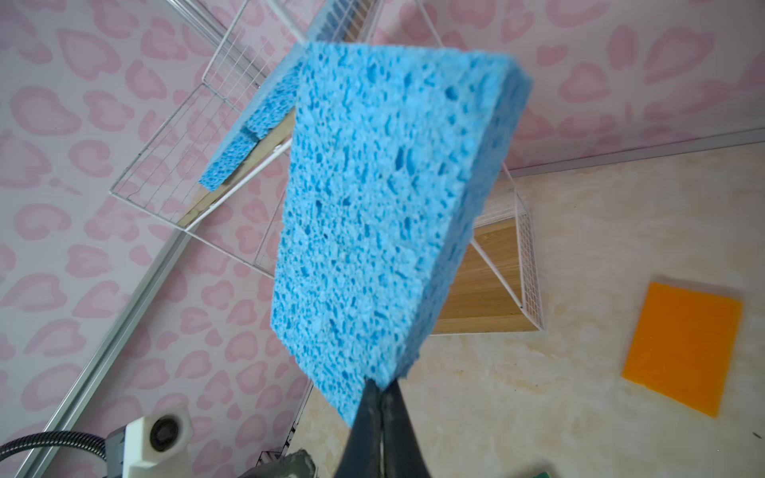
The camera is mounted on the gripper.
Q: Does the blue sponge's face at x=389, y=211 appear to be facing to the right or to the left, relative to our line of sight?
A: left
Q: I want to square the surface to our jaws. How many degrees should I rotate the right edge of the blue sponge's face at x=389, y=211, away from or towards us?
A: turn it away from us by 43°
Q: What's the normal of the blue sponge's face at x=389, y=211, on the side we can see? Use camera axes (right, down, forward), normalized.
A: [-0.66, 0.11, -0.74]
